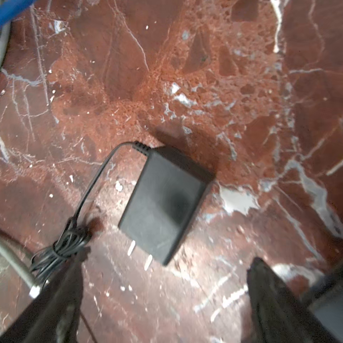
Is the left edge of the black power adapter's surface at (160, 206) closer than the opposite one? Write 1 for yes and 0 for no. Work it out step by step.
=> Normal (right, down, forward): x=-0.36, y=0.17, z=-0.92
Result: 0
